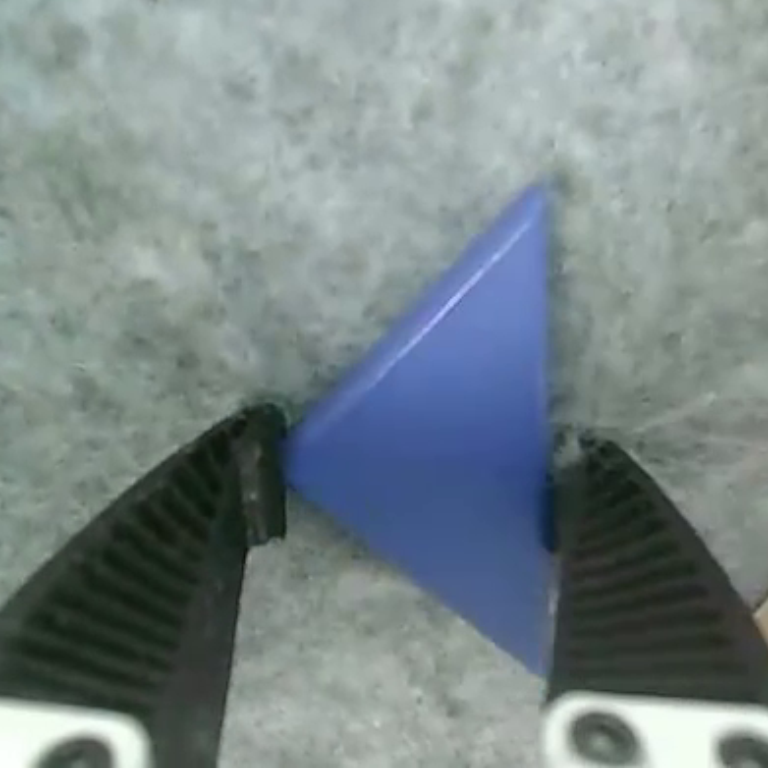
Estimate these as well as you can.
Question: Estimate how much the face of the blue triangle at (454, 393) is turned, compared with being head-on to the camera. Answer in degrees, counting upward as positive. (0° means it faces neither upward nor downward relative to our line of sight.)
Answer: -23

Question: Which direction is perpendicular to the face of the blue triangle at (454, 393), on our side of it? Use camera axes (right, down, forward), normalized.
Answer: x=0.01, y=0.38, z=-0.92

